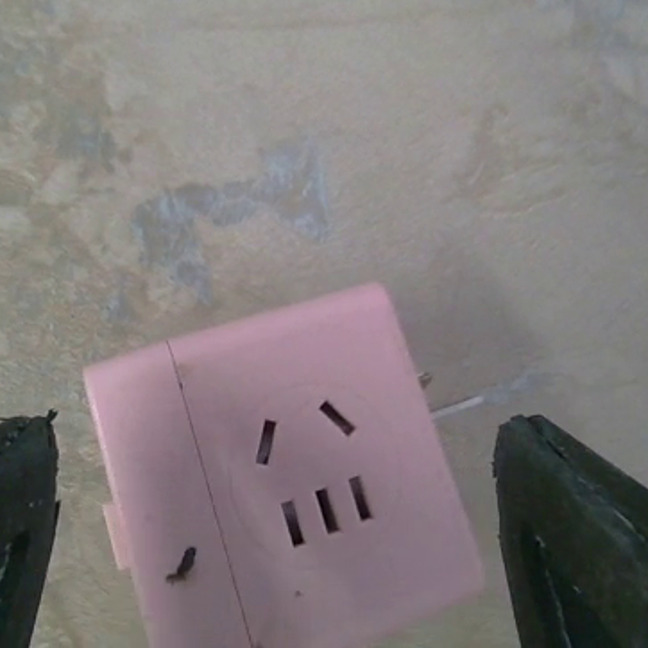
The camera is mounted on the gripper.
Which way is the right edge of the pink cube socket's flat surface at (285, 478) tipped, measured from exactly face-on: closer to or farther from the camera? farther
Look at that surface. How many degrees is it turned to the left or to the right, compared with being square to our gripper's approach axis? 15° right
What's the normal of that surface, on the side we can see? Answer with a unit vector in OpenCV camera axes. x=0.25, y=-0.14, z=-0.96
